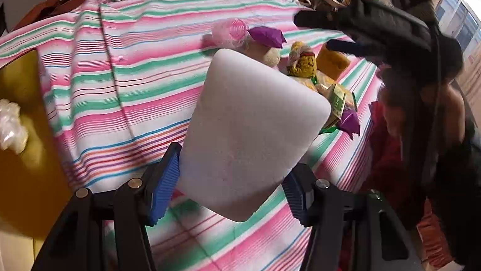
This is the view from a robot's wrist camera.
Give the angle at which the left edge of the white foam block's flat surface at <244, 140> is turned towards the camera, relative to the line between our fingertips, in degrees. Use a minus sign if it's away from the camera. -18
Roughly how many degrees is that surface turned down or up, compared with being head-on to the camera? down by 27°
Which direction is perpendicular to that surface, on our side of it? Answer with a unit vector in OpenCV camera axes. [-0.24, 0.42, -0.88]
